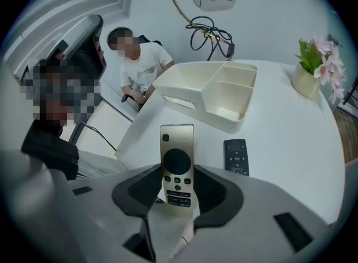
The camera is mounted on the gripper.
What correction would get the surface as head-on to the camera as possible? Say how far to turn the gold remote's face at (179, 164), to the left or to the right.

Turn it to the right by 14°

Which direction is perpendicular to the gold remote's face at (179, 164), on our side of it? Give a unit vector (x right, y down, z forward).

x=-0.22, y=0.04, z=-0.97

